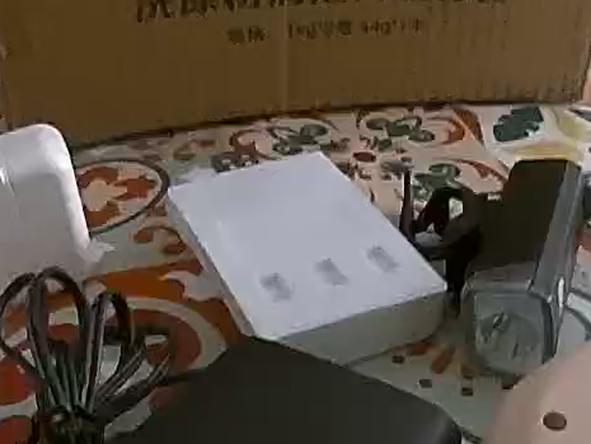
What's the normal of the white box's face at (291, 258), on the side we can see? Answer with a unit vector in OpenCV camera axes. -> (-0.02, -0.82, -0.57)
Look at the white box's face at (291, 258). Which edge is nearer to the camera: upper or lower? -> lower
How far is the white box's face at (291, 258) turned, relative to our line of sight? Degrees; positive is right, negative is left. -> -2
